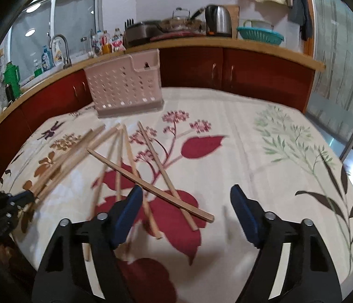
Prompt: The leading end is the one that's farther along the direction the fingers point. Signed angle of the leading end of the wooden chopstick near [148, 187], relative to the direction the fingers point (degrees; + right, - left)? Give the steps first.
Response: Ends: left [87, 148]; right [214, 218]
Axis, right to left (right, down, forward): x=-0.84, y=-0.29, z=0.46
Fingers: x=0.07, y=-0.26, z=0.96
Result: -62

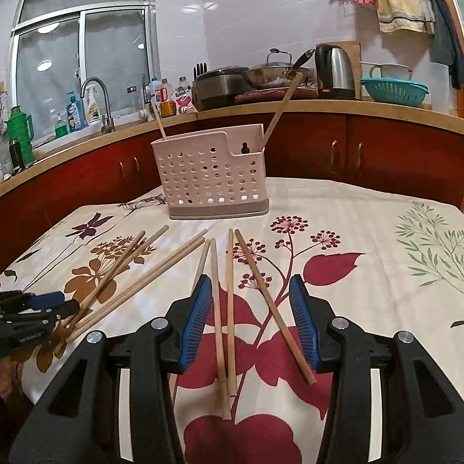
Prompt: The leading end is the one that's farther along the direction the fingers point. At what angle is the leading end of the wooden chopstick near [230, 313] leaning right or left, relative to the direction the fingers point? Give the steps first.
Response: Ends: upper [229, 229]; lower [233, 396]
Axis, lower to upper (right, down, forward): x=-0.01, y=-0.52, z=0.86
Fingers: x=0.08, y=-0.29, z=0.95
Result: 5 degrees left.

